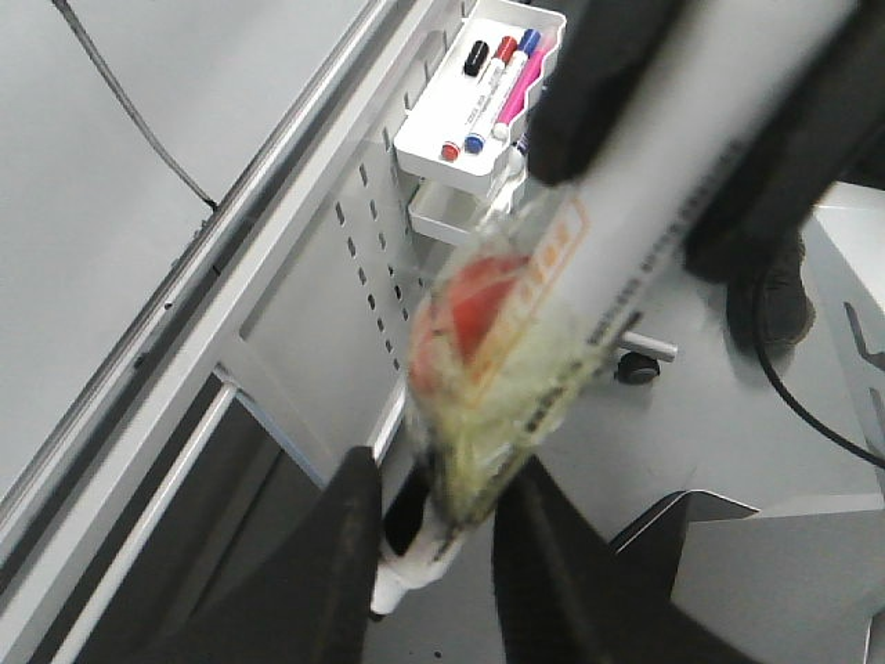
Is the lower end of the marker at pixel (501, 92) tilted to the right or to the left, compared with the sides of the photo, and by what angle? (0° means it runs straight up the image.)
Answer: 29 degrees to the left
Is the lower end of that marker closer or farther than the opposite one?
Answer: Closer
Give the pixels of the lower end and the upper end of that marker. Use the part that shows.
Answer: (468, 151) and (535, 30)
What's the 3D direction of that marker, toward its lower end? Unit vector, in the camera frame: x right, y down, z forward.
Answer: (-0.41, 0.82, -0.40)
